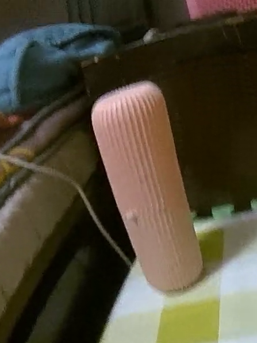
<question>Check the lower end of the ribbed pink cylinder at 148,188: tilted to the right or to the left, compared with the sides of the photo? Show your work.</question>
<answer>Ends: lower 176,290; upper 127,86
Result: Right.</answer>
